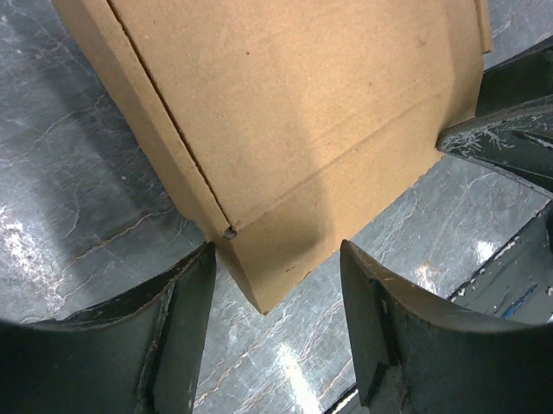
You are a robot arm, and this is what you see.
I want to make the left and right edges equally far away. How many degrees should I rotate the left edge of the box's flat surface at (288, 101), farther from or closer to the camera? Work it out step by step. Normal (right, down, forward): (0.54, 0.17, -0.82)
Result: Turn it 35 degrees farther from the camera
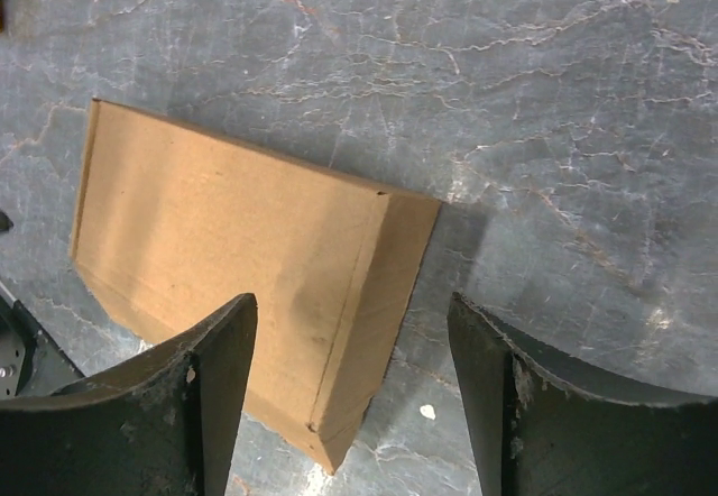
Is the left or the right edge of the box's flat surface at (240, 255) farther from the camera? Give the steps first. Normal (right, down, forward): (-0.49, 0.02, -0.87)
Result: The left edge
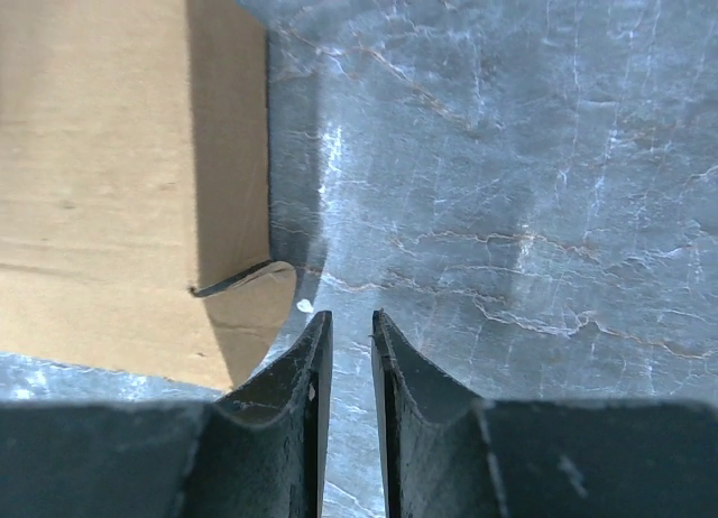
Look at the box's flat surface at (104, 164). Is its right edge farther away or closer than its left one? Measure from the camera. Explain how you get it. Normal (right, down, forward): (-0.26, 0.20, -0.95)
Result: Closer
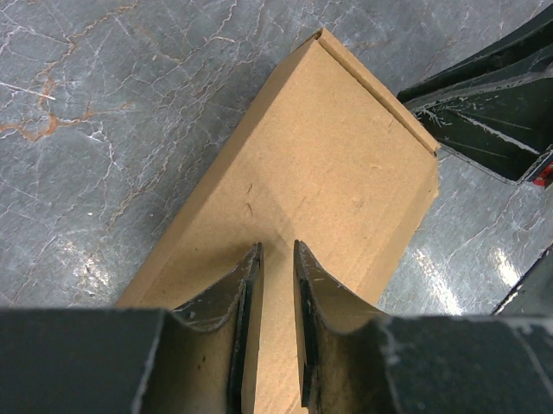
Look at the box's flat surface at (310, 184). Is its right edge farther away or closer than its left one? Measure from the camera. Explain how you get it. Normal (right, down, forward): (0.35, 0.08, -0.93)
Result: Farther away
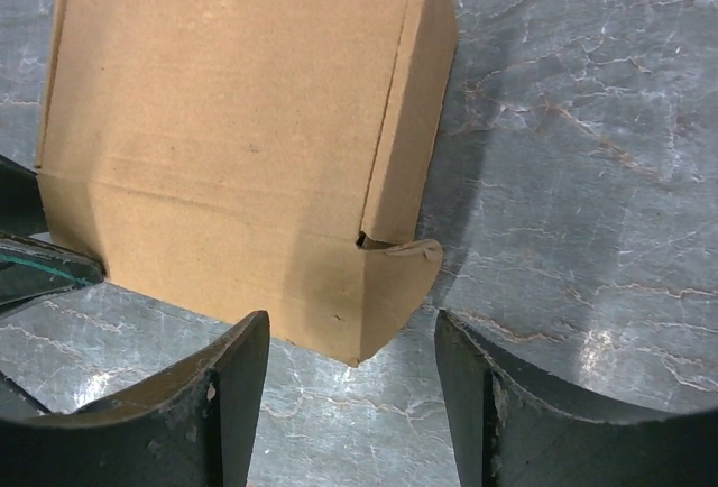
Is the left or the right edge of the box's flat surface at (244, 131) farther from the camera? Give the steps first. Normal (right, down, forward): (-0.39, -0.05, -0.92)
Result: The left edge
